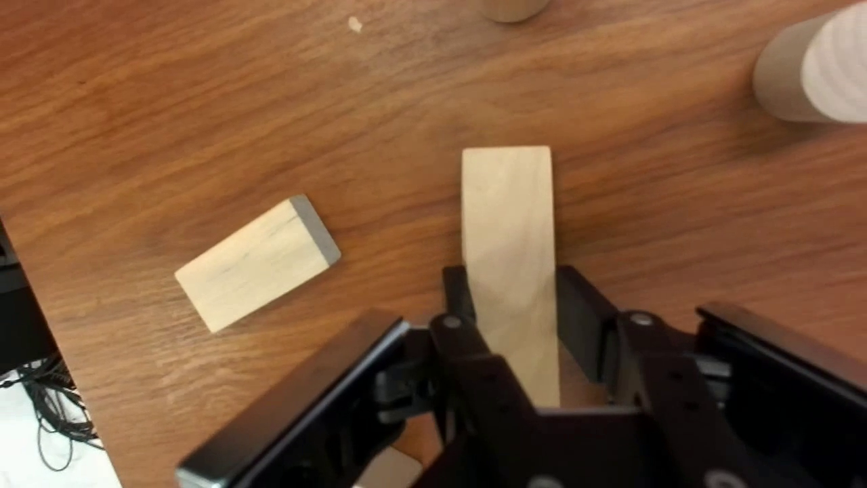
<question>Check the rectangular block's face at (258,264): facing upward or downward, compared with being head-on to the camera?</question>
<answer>Downward.</answer>
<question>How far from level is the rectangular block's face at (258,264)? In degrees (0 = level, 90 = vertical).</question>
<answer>1 deg.</answer>
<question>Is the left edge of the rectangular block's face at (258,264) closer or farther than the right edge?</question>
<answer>Farther.</answer>
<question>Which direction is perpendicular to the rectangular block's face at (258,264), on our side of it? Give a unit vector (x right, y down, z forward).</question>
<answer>[-0.22, 0.21, -0.95]</answer>
